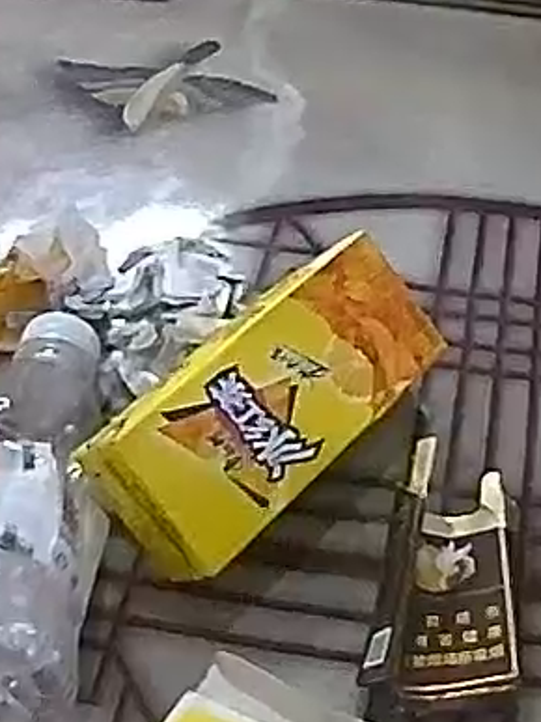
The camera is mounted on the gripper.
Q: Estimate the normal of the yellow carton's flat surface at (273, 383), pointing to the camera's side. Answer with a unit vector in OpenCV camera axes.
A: x=0.48, y=-0.24, z=-0.84
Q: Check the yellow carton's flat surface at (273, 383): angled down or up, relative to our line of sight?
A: Up.
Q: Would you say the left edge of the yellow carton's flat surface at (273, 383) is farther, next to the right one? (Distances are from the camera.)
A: Nope.
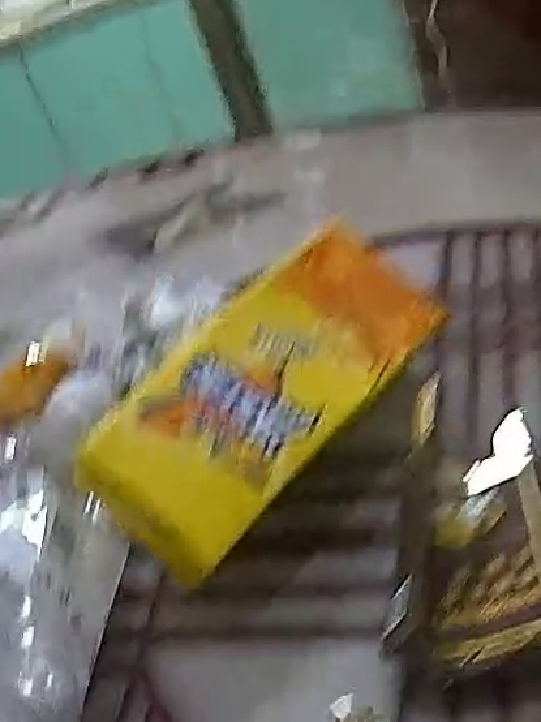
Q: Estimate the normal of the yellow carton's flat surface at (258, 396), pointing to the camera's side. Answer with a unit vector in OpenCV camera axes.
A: x=0.26, y=-0.47, z=-0.84
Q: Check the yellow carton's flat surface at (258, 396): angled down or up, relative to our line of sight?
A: Up.
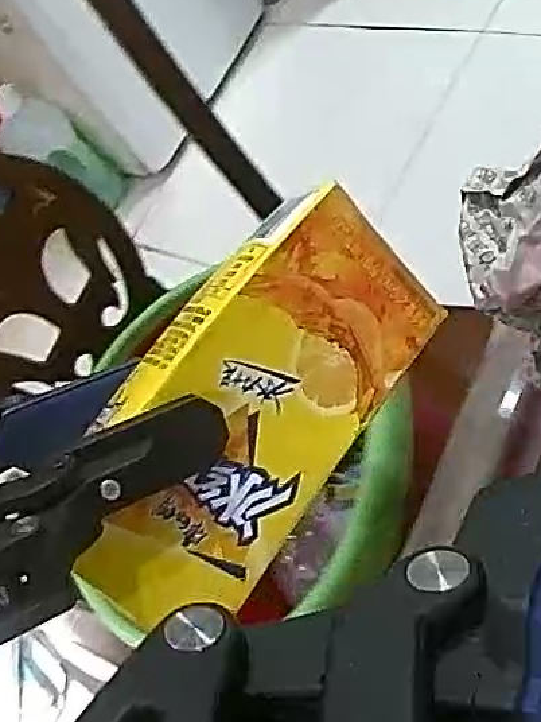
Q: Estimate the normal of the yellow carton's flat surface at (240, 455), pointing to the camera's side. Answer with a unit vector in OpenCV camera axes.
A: x=0.41, y=0.03, z=-0.91
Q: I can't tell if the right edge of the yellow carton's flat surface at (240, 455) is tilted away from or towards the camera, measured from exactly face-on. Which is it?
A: Away.
